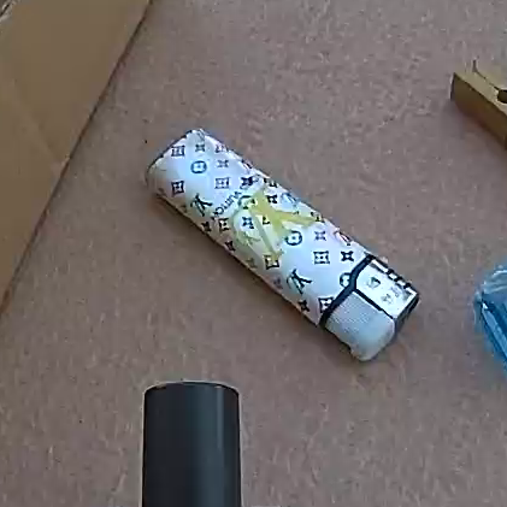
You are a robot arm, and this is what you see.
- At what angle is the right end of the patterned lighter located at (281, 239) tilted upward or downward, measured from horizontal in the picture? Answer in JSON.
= {"direction": "down", "degrees": 38}
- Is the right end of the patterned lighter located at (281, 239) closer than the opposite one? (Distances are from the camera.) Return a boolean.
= true
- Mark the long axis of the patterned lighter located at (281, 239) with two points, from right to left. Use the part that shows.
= (396, 333) and (164, 148)
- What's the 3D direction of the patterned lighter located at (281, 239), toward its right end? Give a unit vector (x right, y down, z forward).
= x=0.70, y=0.57, z=-0.42
